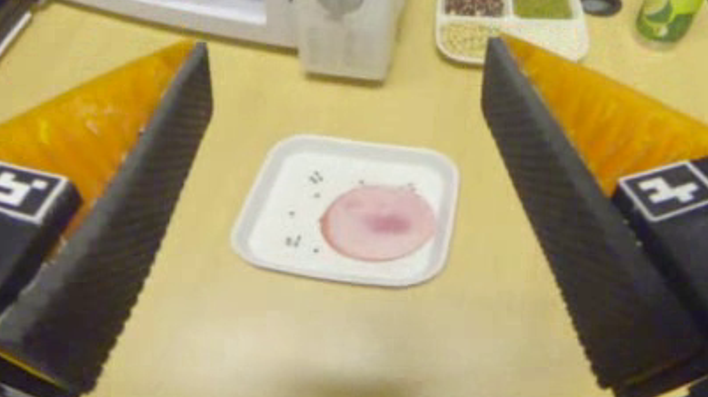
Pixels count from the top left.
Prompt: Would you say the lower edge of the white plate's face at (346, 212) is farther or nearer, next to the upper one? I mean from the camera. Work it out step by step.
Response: Normal (right, down, forward): [-0.01, -0.45, -0.89]
Result: nearer

